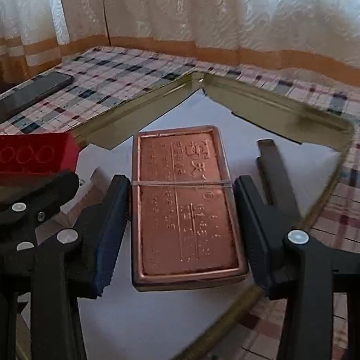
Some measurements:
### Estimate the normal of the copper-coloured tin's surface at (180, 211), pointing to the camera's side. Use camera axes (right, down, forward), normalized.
x=-0.06, y=-0.50, z=-0.86

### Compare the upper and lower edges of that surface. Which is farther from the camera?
upper

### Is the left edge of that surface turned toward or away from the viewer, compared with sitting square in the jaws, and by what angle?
4° away

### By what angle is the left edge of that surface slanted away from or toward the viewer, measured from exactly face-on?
4° away

